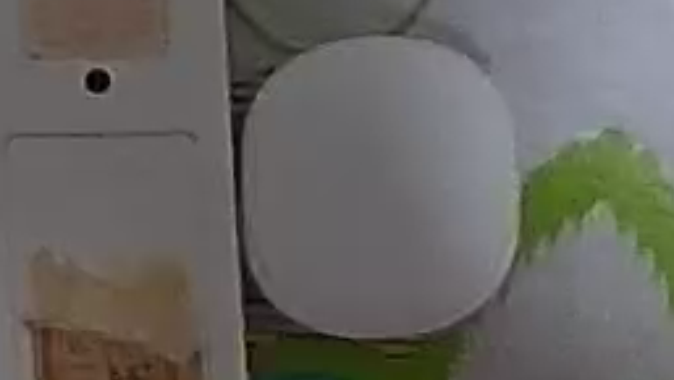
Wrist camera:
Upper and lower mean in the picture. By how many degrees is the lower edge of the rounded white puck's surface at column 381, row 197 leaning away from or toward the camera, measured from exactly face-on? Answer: 2 deg away.
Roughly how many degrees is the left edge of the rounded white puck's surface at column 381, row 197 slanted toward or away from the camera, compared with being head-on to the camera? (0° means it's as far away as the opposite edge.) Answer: 1 deg toward.
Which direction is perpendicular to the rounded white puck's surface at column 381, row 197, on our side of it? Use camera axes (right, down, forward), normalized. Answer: [-0.01, 0.03, -1.00]
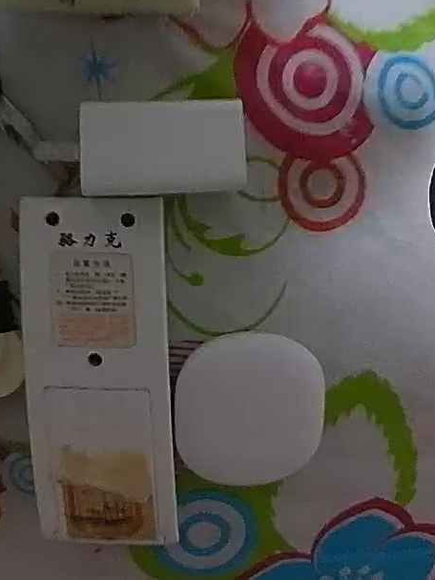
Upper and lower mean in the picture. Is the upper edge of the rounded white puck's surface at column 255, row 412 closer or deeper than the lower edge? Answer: Closer.
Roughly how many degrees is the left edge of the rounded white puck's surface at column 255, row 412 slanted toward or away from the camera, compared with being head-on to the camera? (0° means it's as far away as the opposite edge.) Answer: 7 deg toward.
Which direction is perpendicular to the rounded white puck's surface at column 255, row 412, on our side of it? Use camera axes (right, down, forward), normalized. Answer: [0.05, 0.10, -0.99]
